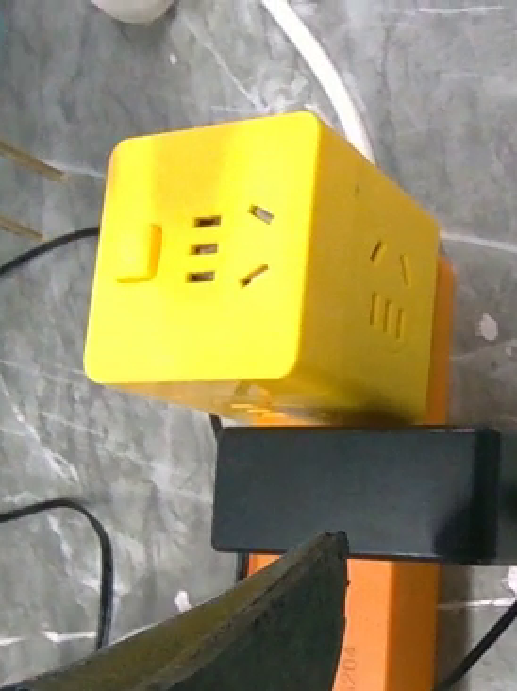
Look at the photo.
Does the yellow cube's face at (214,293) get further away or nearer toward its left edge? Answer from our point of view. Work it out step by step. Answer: Normal (right, down, forward): x=-0.60, y=-0.22, z=-0.77
Result: Further away
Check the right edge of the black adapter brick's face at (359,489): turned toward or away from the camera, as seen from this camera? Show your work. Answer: Normal (right, down, forward): x=-0.58, y=-0.18, z=-0.79
Result: Toward the camera
